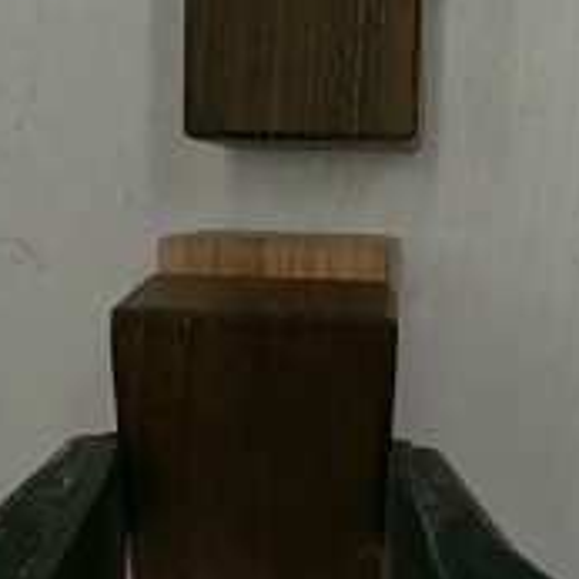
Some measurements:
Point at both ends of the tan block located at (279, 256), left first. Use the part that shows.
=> (158, 251) and (400, 261)
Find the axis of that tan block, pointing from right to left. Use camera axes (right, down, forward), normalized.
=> [-0.97, -0.05, 0.23]
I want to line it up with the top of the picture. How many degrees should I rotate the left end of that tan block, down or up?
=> Turn it down by 2 degrees
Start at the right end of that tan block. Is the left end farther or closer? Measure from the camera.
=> Farther
